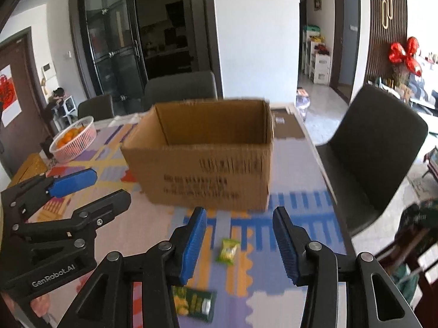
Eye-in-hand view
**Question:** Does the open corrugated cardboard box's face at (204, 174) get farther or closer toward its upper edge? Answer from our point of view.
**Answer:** closer

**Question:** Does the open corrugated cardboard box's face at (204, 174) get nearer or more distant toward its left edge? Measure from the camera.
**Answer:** more distant

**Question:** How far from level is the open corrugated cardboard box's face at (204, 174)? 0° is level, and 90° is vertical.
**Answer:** 87 degrees

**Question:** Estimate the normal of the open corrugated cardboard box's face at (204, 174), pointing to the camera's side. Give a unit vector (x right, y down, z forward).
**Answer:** x=-0.17, y=0.70, z=-0.69

